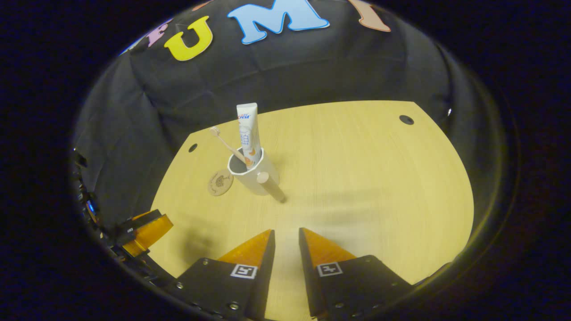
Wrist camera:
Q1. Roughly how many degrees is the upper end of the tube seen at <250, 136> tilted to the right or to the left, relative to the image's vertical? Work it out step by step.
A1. Ends: upper <246, 103>; lower <255, 168>
Result: Left by 8°.

